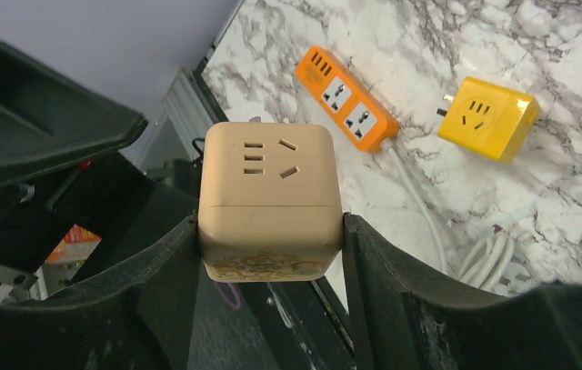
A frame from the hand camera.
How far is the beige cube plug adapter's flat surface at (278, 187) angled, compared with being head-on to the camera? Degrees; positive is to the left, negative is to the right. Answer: -3
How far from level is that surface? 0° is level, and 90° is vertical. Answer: 51°
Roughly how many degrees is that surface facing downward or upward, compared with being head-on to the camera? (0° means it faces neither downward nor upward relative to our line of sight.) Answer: Up by 26°
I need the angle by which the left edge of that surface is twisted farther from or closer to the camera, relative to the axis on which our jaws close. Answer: Closer by 6°
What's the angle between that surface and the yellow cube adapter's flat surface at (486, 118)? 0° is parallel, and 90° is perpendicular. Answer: 50°
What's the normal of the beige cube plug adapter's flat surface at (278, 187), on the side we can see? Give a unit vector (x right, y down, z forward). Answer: x=0.08, y=-0.44, z=-0.90
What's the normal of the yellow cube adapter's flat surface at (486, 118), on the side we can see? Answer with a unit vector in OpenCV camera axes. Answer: x=-0.64, y=-0.01, z=-0.76
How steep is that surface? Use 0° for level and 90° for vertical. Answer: 0°
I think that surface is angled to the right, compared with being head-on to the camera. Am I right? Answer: No
